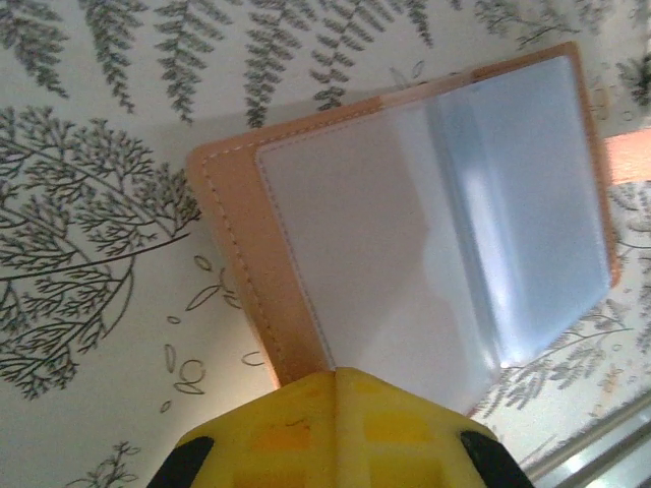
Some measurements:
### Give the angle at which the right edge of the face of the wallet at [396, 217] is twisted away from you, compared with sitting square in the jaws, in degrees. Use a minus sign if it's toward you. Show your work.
Normal (right, down, forward): [0.42, 0.03, -0.90]
Line between the fingertips: [1.00, -0.02, -0.02]
Result: 26

